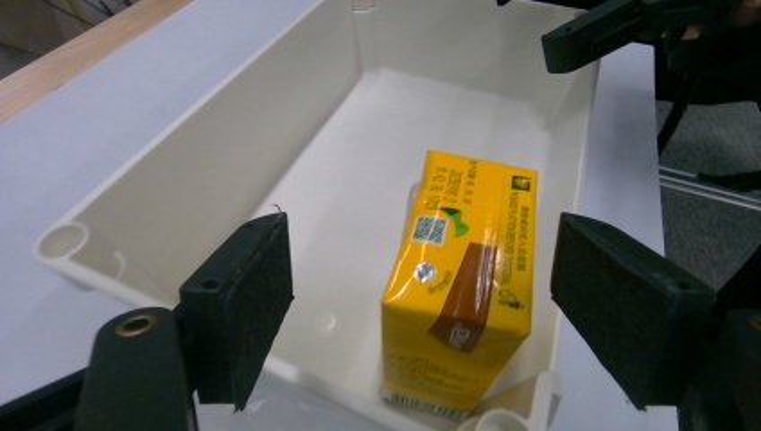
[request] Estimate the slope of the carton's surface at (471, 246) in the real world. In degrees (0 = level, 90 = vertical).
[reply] 3 degrees.
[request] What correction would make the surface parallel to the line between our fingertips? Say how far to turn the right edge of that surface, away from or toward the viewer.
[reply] 0 degrees.
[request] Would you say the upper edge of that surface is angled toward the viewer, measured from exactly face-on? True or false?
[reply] False.
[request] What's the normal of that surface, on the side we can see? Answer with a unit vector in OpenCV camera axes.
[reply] (0.00, -0.57, -0.82)
